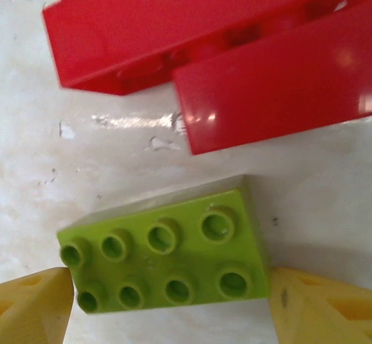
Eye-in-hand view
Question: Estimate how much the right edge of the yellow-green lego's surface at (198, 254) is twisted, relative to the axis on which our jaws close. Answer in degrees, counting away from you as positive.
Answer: -18

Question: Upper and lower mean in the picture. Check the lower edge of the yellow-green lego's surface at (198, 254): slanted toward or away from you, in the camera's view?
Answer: away from me

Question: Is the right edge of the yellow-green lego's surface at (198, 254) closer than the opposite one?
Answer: yes

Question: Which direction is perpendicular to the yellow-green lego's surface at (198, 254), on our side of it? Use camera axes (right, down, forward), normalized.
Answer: (-0.25, 0.18, -0.95)

